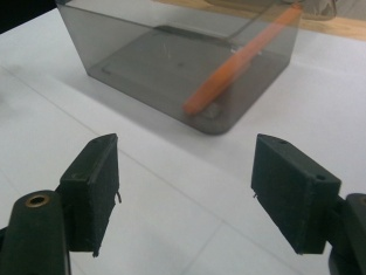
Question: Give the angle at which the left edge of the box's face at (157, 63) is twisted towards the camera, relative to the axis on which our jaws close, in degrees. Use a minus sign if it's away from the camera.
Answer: -40

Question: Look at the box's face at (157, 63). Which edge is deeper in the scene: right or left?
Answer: Left

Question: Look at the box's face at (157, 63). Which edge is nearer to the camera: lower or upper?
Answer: Upper

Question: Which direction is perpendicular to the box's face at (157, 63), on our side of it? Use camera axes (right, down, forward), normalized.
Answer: [-0.61, 0.65, -0.45]

